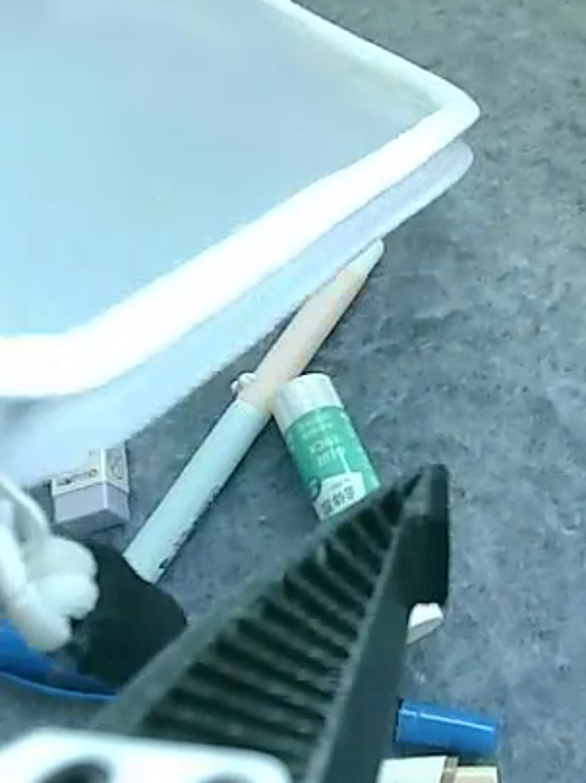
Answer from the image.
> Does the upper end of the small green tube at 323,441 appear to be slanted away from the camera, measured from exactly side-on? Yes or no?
yes
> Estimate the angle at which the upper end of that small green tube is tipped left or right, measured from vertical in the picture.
left by 26 degrees
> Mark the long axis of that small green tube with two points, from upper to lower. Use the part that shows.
292,378 and 354,504
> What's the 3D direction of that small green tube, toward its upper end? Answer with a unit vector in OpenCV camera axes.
(-0.38, -0.79, 0.48)
